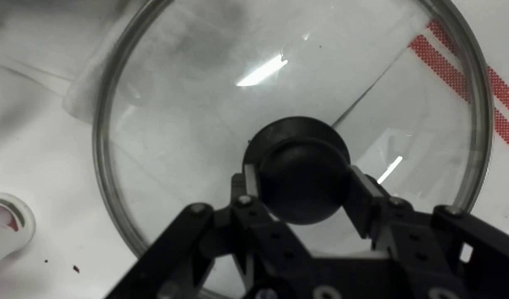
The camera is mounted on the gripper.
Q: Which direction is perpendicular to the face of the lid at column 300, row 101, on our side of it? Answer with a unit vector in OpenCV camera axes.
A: [0.04, 0.23, -0.97]
